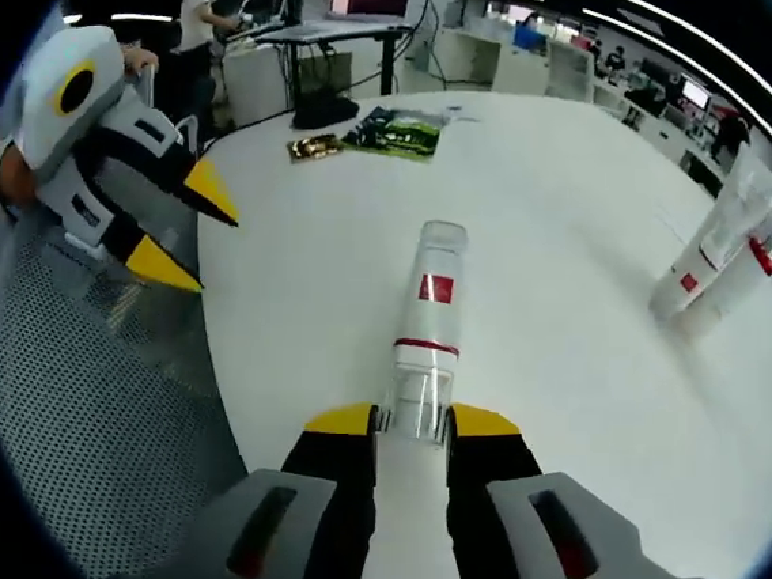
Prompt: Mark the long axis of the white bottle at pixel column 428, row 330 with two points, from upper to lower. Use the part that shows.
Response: column 442, row 221 and column 413, row 439

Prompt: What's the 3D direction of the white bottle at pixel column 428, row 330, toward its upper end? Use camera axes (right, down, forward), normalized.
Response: x=0.20, y=-0.81, z=0.56

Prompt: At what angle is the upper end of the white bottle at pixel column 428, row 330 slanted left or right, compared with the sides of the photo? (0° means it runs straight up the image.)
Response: 8 degrees right

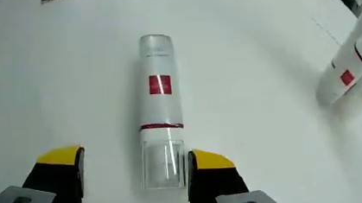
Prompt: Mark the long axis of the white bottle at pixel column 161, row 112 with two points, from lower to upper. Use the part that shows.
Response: column 164, row 189 and column 155, row 34

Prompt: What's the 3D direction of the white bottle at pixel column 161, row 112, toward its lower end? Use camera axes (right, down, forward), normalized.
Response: x=0.12, y=0.92, z=-0.38

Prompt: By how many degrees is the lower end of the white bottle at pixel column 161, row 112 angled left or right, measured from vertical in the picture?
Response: 3 degrees right

